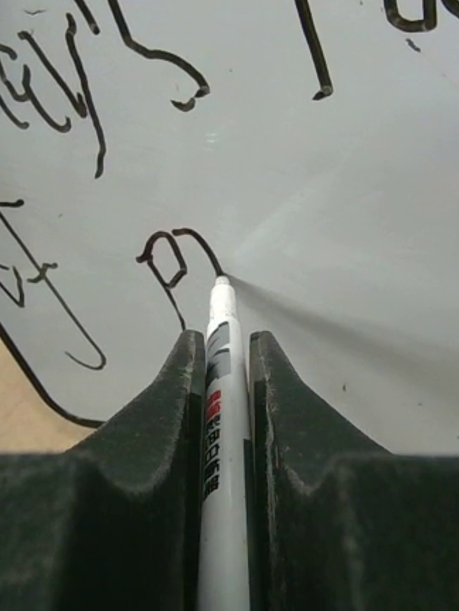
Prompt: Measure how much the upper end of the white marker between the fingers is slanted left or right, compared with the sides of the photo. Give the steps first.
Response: Ends: upper <225, 277>; lower <224, 610>
Result: 0 degrees

